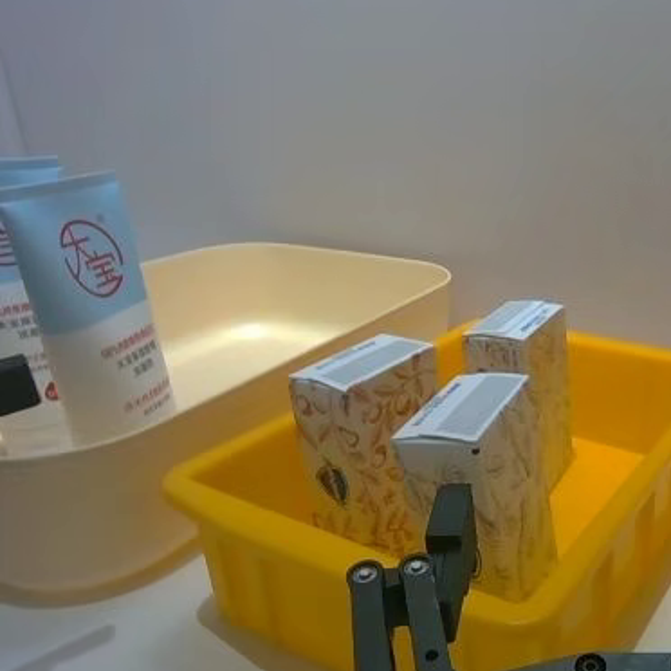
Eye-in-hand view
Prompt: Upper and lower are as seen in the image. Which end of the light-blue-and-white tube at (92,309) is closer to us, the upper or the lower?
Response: Upper.

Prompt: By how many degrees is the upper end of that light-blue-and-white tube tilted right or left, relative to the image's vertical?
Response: Left by 16°.

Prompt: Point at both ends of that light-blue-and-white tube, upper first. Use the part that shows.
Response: (54,177) and (128,433)

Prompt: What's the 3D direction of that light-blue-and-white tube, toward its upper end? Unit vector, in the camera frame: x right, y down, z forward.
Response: [-0.12, -0.93, -0.35]

